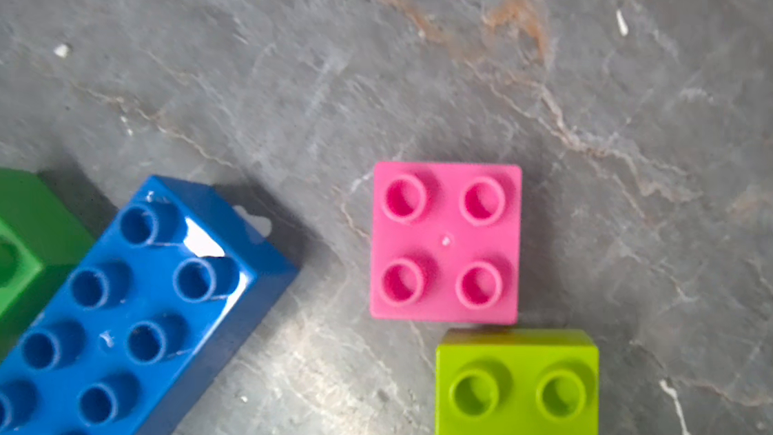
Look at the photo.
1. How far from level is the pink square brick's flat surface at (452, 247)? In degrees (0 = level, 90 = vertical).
3°
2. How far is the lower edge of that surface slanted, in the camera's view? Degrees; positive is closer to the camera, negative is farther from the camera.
2
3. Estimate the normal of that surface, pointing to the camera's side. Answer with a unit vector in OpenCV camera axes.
x=-0.25, y=-0.09, z=-0.96
